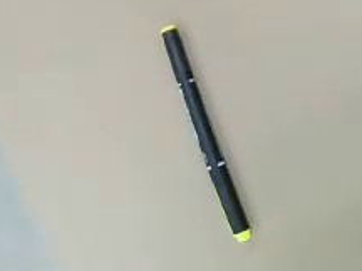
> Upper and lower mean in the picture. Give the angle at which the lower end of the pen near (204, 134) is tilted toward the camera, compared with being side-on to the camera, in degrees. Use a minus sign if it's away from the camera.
-1
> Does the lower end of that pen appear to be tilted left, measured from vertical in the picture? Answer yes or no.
No
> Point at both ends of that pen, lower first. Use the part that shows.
(245, 240) and (167, 26)
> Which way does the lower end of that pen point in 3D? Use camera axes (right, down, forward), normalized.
x=0.35, y=0.94, z=0.00
